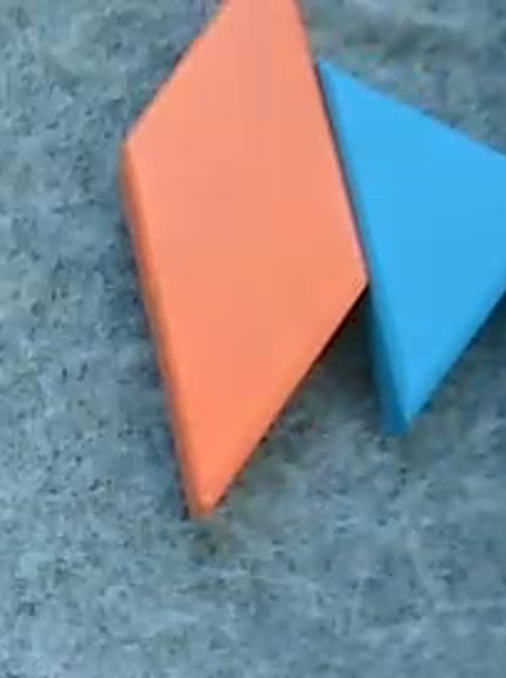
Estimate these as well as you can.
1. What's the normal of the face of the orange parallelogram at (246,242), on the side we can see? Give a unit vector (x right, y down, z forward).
[0.12, -0.38, -0.92]
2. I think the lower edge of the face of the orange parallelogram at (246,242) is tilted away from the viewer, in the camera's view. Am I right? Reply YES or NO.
NO
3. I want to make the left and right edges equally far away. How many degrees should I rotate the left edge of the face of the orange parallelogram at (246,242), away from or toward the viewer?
Turn it away from the viewer by 7°.
